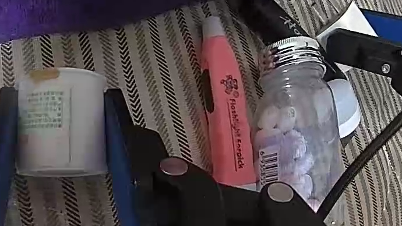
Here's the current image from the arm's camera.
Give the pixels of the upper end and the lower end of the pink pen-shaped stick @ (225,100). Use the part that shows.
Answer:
(210,10) and (233,191)
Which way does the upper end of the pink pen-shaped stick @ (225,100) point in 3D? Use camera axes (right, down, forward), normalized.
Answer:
x=-0.12, y=-0.97, z=0.23
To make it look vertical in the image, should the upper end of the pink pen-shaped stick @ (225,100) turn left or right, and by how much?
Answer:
turn it 7 degrees right
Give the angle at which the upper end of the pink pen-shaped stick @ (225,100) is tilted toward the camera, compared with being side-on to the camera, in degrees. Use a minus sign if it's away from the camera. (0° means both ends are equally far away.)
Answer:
-16
